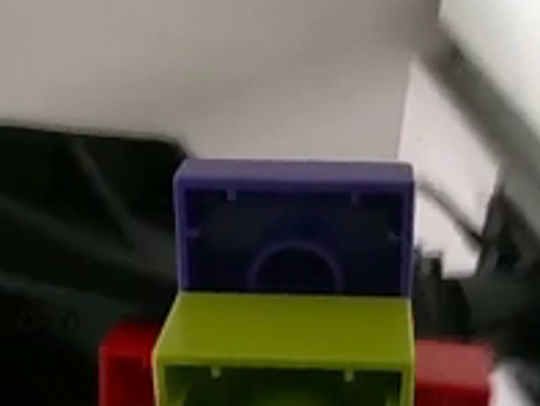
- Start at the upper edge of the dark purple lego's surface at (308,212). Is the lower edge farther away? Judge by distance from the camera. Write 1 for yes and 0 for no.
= 1
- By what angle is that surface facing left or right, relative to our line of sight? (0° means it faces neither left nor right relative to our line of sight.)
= 6 degrees left
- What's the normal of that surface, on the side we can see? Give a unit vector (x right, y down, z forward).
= (-0.13, 0.31, -0.94)
